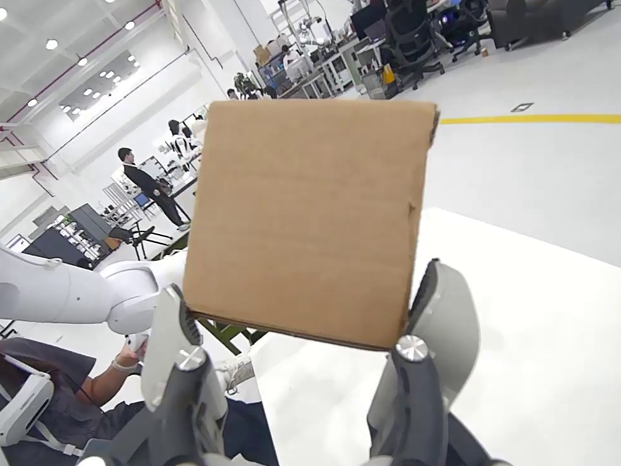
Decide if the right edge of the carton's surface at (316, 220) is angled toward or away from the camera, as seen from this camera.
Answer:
toward the camera
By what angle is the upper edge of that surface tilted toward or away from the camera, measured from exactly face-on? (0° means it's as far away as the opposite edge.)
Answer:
11° away from the camera
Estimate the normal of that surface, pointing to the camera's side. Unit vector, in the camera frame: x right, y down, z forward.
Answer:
x=-0.16, y=-0.14, z=-0.98
